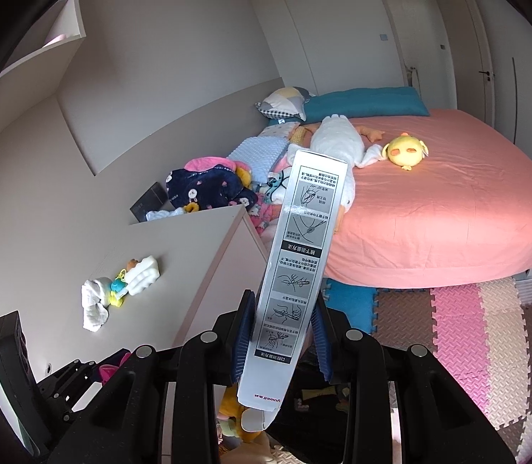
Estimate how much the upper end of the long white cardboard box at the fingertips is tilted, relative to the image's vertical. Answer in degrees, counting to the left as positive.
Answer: -15
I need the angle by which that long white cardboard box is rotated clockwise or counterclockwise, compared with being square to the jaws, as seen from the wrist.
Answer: 14 deg CW.
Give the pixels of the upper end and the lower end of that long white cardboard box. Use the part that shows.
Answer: (323,154) and (248,431)
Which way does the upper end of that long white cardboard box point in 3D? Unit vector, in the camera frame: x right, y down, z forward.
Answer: x=0.24, y=-0.97, z=-0.05
